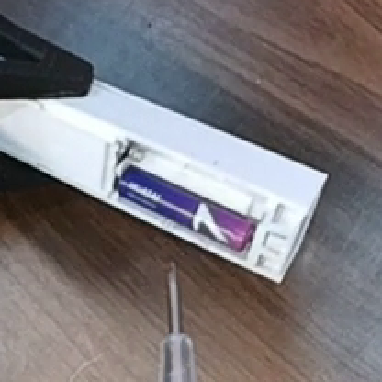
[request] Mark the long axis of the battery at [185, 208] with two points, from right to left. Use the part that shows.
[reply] [252, 238] and [118, 177]
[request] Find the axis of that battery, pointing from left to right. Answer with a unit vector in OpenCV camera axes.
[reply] x=0.89, y=0.40, z=-0.22
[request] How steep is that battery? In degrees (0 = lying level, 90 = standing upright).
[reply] 4 deg
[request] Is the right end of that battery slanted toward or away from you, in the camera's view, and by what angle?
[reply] 13 deg toward
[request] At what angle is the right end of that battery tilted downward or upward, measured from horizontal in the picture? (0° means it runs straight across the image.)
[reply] 24 deg down
